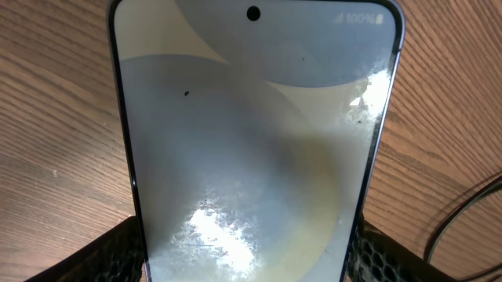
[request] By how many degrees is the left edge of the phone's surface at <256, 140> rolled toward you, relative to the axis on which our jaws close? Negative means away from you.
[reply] -2
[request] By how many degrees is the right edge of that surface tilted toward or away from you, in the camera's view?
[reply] 1° toward me
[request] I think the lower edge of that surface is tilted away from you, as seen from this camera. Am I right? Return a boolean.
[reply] true
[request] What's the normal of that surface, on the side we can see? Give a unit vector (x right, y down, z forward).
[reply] (-0.04, 0.33, -0.94)
